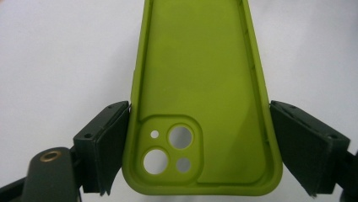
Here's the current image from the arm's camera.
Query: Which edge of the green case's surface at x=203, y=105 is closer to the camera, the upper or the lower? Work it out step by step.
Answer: Normal (right, down, forward): (0.00, -0.40, -0.92)
Result: lower
